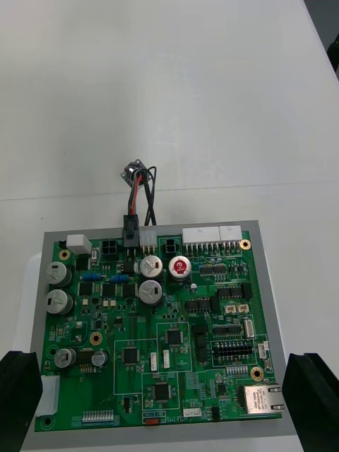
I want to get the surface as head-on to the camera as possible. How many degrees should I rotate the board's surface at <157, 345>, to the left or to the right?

Turn it right by 3°

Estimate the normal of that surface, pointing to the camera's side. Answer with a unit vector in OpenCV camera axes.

(-0.02, -0.37, -0.93)

